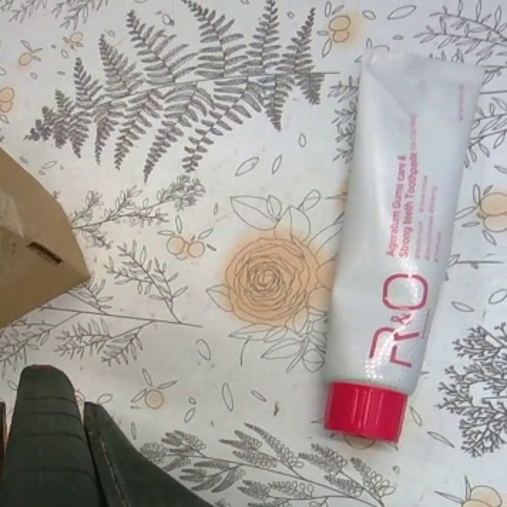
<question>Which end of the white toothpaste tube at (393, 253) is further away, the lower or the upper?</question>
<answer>The upper end.</answer>
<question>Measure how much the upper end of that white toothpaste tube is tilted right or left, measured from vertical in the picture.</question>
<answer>Right by 9°.</answer>
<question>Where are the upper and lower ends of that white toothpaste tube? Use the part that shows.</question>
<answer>(427, 43) and (364, 437)</answer>
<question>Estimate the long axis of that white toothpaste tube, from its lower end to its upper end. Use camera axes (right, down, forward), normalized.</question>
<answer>(0.15, -0.92, 0.36)</answer>
